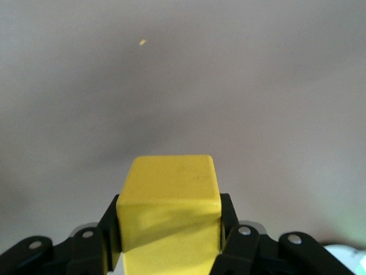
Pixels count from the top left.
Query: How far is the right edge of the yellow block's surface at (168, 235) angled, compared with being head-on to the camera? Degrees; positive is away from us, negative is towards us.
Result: -7
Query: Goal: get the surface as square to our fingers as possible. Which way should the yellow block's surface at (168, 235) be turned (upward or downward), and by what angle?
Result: Turn it 8 deg up.
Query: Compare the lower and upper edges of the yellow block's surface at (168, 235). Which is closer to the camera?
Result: Upper.
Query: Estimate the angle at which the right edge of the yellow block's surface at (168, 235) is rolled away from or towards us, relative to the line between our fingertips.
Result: 2 deg towards.
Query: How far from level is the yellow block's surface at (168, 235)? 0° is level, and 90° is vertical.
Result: 13 deg.
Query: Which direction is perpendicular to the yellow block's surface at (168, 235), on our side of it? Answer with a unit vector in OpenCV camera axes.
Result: x=-0.05, y=0.36, z=-0.93
